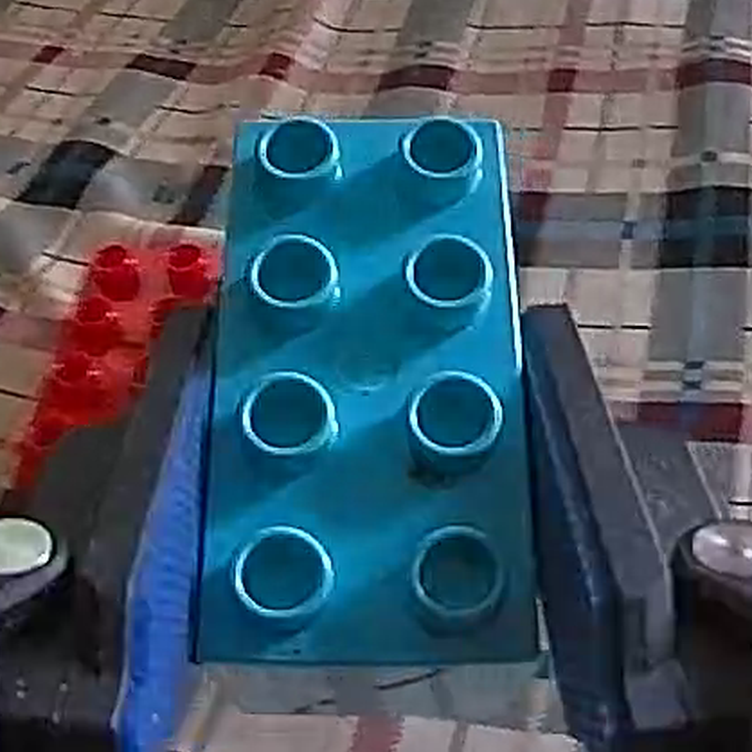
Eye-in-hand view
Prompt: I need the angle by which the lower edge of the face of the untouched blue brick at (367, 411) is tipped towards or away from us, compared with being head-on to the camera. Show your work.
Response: Normal (right, down, forward): (-0.02, -0.41, -0.91)
Result: towards by 22 deg

